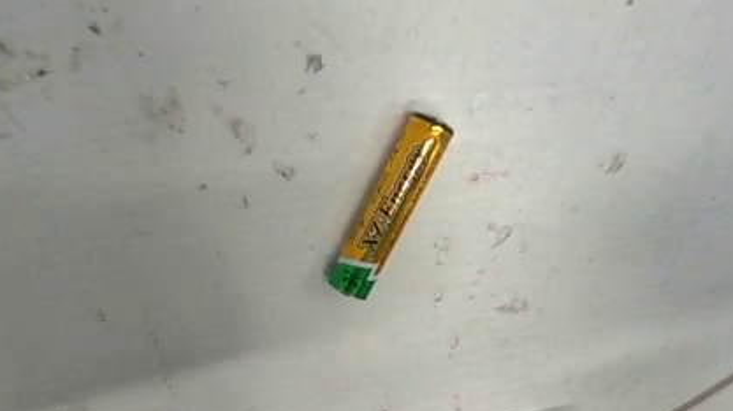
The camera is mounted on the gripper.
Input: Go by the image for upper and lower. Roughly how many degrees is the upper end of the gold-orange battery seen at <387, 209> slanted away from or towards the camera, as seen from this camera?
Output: 2° towards the camera
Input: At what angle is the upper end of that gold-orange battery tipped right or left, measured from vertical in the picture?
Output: 28° right
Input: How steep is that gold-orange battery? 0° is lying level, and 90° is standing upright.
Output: 0°
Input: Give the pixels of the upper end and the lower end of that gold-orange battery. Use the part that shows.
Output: <434, 119> and <342, 292>
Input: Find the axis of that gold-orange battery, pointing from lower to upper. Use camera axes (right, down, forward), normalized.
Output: (0.46, -0.89, -0.03)
